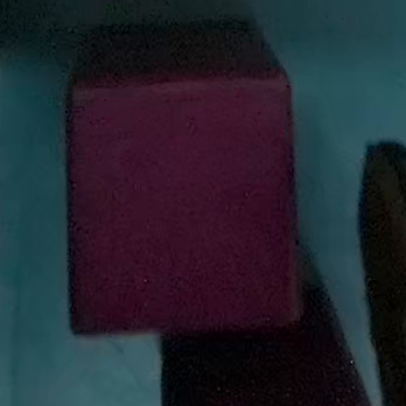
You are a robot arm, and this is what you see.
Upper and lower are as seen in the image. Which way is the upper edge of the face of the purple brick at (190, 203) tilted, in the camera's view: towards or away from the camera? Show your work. Normal (right, down, forward): [0.04, 0.37, -0.93]
Result: towards
